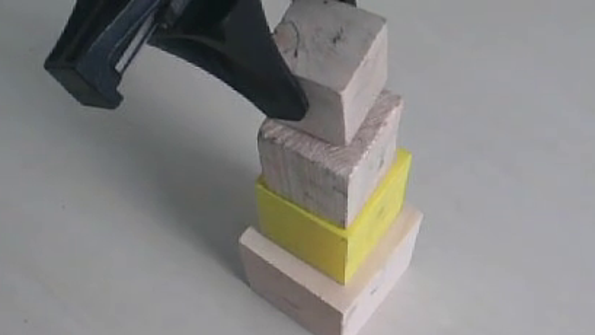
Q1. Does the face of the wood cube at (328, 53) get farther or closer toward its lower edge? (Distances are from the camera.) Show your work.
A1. Normal (right, down, forward): [-0.06, -0.52, -0.85]
Result: Closer

